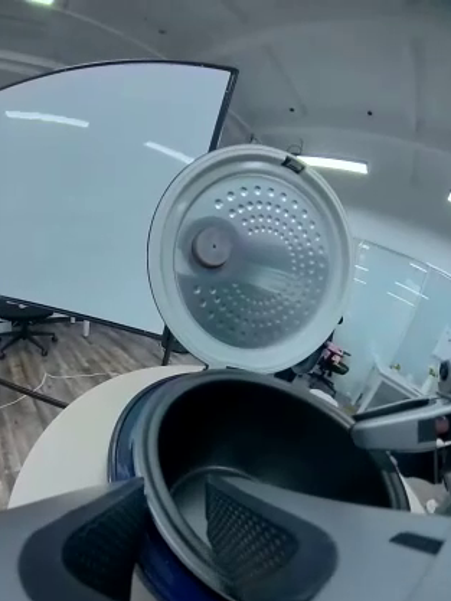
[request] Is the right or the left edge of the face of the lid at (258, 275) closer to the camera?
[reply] Left
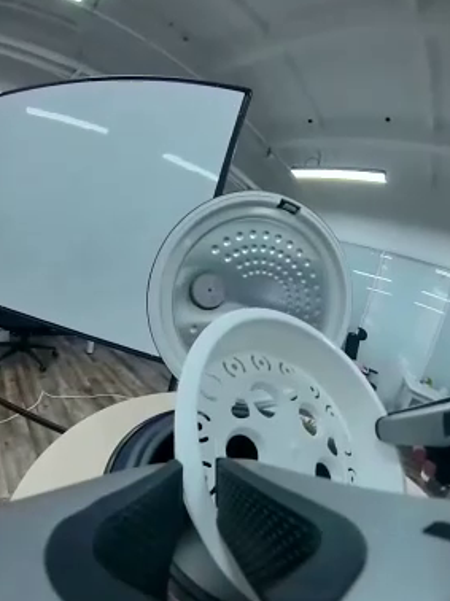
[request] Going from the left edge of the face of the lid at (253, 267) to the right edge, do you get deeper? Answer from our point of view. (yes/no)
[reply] Yes
